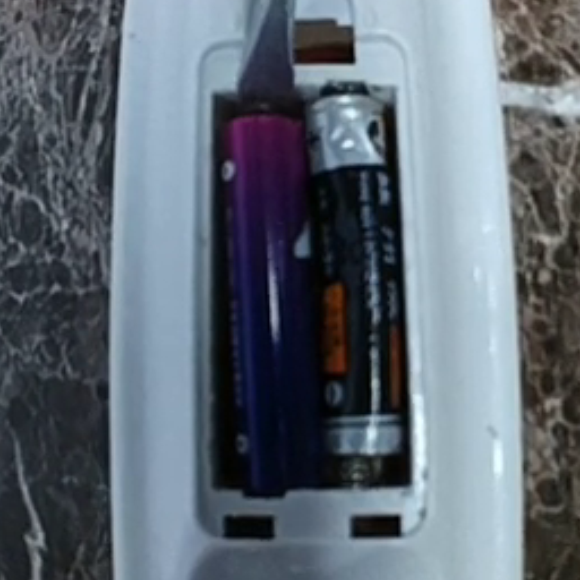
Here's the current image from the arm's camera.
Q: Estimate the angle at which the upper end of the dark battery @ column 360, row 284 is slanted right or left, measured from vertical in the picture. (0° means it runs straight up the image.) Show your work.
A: Ends: upper column 349, row 83; lower column 368, row 485
Result: 3 deg left.
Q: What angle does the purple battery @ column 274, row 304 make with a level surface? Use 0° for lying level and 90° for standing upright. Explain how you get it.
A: Ends: lower column 285, row 494; upper column 264, row 114
Axis, upper to lower (right, down, forward): (0.06, 0.99, -0.14)
Up: (-0.35, 0.06, -0.93)
Result: 10 deg.
